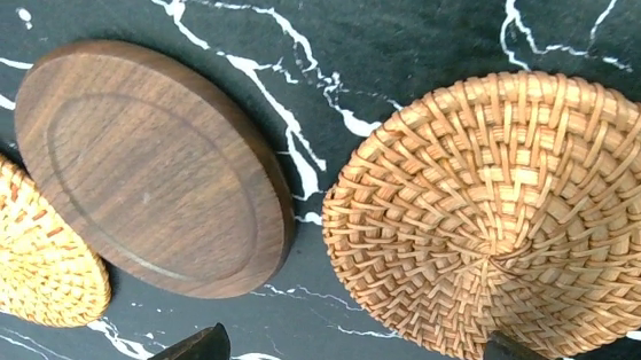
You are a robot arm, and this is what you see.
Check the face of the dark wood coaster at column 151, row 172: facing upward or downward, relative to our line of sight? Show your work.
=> Normal (right, down, forward): x=-0.30, y=0.51, z=-0.81
Result: Downward.
